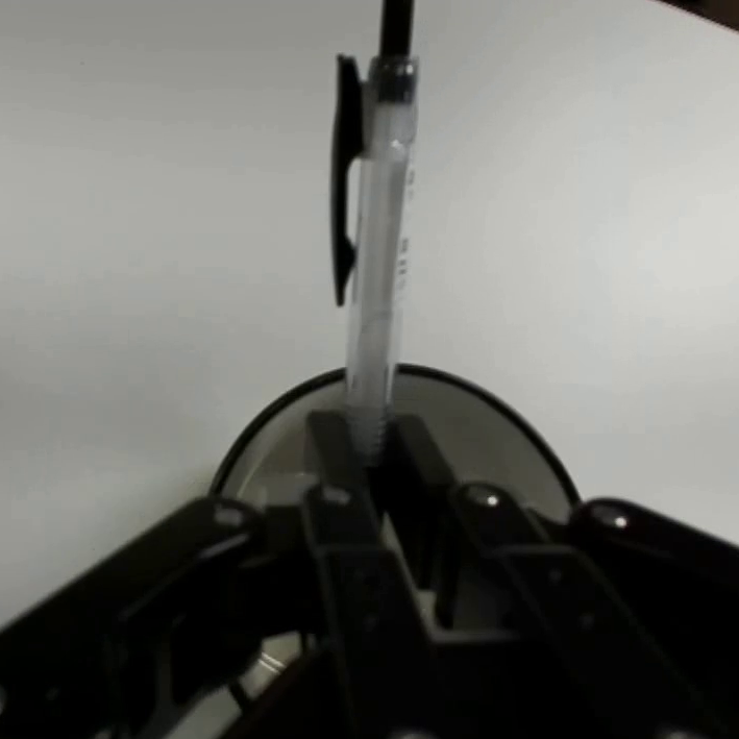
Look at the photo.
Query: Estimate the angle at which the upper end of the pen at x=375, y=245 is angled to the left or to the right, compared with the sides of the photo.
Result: 2 deg right
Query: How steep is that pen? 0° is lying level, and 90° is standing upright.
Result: 34 deg
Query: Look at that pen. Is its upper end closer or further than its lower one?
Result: closer
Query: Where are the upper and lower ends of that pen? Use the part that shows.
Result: x=385, y=0 and x=366, y=465
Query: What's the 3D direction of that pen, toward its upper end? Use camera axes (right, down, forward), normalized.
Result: (0.03, -0.93, -0.36)
